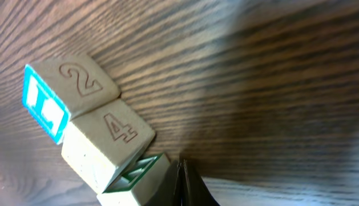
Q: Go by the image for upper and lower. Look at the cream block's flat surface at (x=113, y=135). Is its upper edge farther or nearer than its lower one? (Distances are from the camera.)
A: Farther
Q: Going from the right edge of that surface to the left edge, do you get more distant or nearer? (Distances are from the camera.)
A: Nearer
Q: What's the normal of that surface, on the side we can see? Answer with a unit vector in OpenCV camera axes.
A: x=0.50, y=-0.63, z=-0.59
